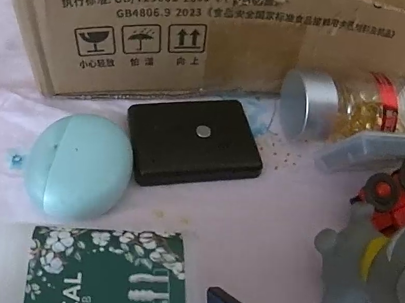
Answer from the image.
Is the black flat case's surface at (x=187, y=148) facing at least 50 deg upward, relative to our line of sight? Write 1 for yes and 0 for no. 0
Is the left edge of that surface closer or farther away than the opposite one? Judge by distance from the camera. Closer
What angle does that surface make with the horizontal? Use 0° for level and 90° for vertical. 1 deg
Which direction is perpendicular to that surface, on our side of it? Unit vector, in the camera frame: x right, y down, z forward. (0.15, -0.60, -0.79)
